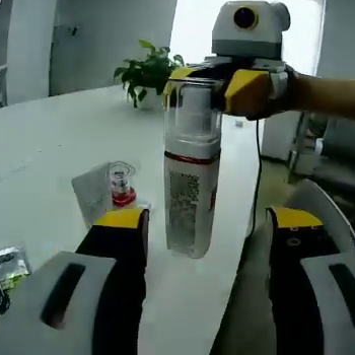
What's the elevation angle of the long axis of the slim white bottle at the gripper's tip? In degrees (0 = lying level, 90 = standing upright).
81°.

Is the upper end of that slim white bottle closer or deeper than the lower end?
Closer.

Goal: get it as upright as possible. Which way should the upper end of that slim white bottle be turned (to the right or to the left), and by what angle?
Turn it right by 7°.

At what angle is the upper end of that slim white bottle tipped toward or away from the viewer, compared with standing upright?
Away by 4°.

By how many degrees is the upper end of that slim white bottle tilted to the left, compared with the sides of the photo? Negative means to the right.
0

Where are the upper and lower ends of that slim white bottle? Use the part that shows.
x=192, y=78 and x=192, y=258

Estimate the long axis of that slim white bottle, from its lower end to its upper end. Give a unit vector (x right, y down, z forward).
(-0.02, -0.88, -0.47)

